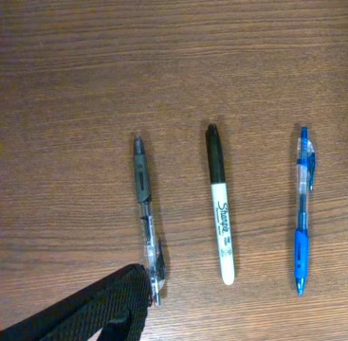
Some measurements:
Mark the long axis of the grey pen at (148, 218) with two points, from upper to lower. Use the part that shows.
(135, 136) and (161, 304)
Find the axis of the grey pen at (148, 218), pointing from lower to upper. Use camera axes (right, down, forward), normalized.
(-0.14, -0.99, 0.06)
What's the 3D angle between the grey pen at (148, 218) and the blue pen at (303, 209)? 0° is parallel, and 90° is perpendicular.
12°
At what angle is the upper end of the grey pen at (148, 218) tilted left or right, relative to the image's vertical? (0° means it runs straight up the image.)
left by 9°
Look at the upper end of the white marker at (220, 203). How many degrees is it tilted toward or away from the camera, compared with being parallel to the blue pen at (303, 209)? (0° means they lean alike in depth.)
toward the camera by 1°
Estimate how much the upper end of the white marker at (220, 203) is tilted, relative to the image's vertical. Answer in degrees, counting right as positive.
-6
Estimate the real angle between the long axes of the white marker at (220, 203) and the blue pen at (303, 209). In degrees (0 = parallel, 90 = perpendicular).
10°
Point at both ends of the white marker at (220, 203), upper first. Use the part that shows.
(211, 124) and (229, 284)
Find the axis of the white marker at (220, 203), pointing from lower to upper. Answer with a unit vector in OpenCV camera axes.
(-0.10, -0.99, 0.05)
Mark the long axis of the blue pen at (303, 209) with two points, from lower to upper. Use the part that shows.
(299, 295) and (307, 127)
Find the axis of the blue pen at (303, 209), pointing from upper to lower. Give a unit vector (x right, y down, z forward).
(-0.07, 1.00, -0.05)
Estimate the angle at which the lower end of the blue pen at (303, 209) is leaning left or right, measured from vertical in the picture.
left by 3°
